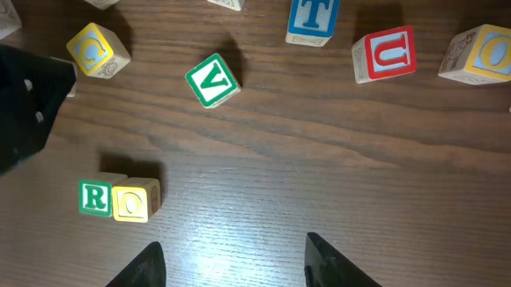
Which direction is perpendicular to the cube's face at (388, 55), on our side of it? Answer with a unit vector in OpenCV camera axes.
(-0.05, 0.12, -0.99)
